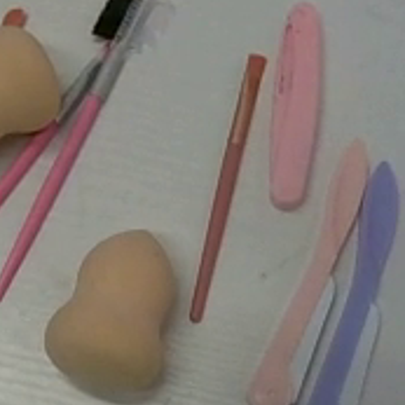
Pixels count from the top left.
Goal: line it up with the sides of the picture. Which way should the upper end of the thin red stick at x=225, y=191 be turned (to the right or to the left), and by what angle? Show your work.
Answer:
Ends: upper x=257, y=54; lower x=193, y=322
Result: Turn it 13 deg to the left
